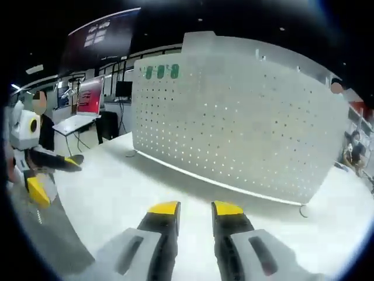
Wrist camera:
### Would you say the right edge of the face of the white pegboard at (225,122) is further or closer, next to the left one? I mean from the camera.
closer

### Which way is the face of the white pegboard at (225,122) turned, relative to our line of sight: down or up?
down

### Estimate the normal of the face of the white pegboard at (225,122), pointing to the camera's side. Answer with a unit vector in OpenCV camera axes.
[-0.46, 0.31, -0.83]

